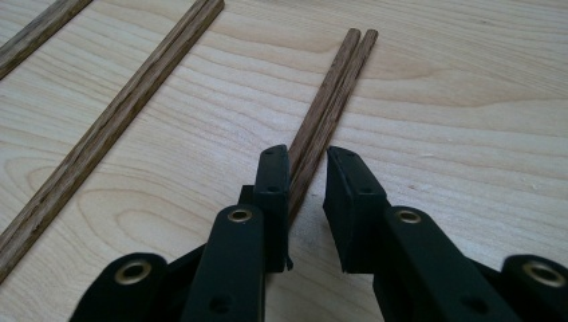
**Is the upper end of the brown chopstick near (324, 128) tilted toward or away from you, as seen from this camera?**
Away from me

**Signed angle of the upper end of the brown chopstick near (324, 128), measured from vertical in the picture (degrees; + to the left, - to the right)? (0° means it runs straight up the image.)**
-26

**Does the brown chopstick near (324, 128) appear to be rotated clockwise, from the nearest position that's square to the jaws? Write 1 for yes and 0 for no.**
1

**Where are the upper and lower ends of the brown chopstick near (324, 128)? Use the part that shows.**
(372, 29) and (281, 217)

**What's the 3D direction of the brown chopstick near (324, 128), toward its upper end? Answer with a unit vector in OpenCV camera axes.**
(0.43, -0.81, 0.39)

